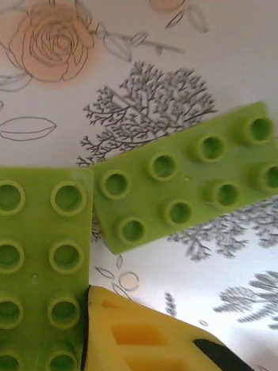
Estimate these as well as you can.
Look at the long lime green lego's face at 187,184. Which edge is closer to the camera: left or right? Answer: the left edge
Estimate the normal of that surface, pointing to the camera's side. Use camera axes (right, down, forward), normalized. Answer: (0.32, 0.07, -0.95)
